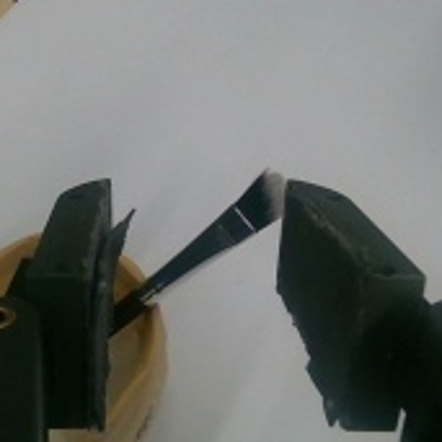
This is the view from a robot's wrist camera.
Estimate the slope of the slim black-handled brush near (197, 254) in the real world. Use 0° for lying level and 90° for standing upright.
39°

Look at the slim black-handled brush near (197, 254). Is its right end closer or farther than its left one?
Closer

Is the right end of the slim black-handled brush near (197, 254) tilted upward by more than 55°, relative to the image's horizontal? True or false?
False

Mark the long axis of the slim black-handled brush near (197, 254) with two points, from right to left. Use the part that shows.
(287, 184) and (106, 324)

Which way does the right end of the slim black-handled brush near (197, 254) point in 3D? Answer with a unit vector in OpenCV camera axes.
x=0.74, y=-0.59, z=-0.34

